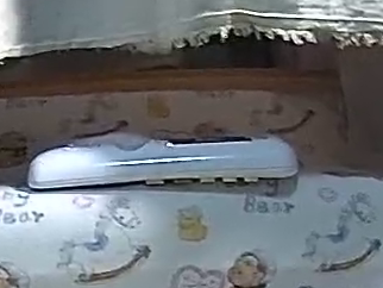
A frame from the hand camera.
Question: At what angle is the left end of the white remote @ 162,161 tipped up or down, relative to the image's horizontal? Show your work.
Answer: Ends: left 26,167; right 299,161
Result: 1 degree down

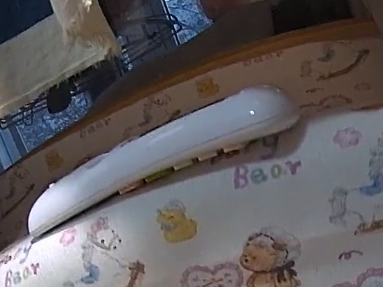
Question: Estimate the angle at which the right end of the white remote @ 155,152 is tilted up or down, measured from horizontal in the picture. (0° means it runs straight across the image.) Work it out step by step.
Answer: Ends: right 296,102; left 25,224
Result: 24 degrees up

